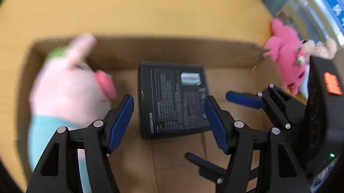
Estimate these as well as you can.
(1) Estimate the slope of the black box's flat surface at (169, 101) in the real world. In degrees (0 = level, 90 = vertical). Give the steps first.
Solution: Normal (right, down, forward): x=0.30, y=-0.21, z=-0.93
Up: x=0.29, y=-0.24, z=-0.93
Result: 2°
